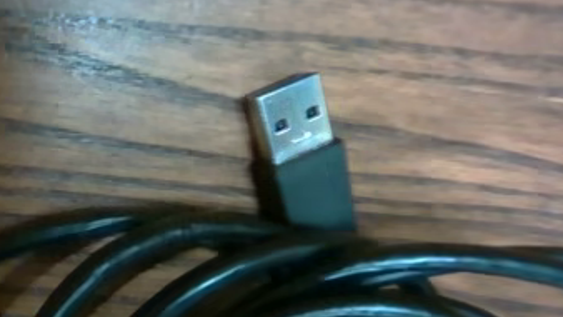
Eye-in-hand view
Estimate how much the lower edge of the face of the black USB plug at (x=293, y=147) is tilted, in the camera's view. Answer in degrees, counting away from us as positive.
8
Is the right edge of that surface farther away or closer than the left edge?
Farther away.
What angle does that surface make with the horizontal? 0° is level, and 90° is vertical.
3 degrees.
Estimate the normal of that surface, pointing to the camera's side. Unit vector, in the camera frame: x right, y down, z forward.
x=0.53, y=0.13, z=-0.84
